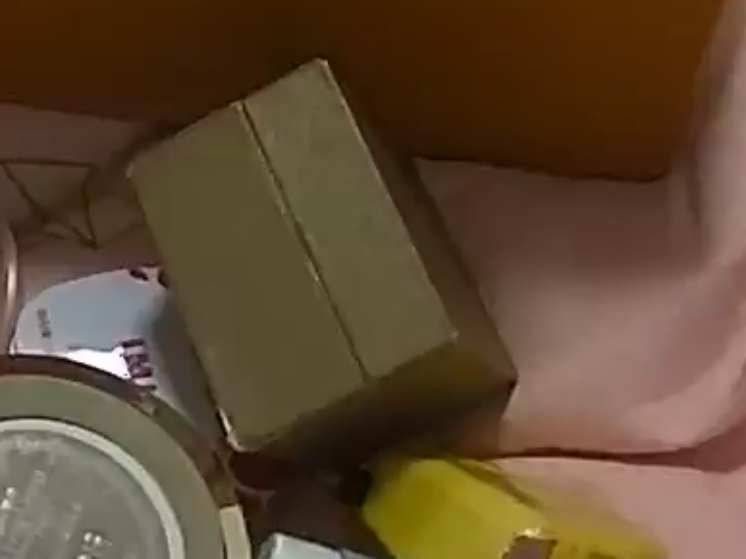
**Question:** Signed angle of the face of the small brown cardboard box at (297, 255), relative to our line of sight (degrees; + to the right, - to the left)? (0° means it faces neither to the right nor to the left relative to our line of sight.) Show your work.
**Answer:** Normal (right, down, forward): (-0.25, -0.19, -0.95)
Result: -18

